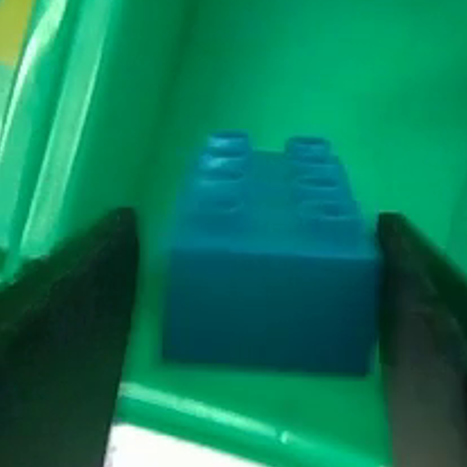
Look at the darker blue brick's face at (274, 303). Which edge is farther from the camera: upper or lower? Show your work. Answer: Normal (right, down, forward): x=-0.06, y=0.41, z=-0.91
Result: The lower edge.
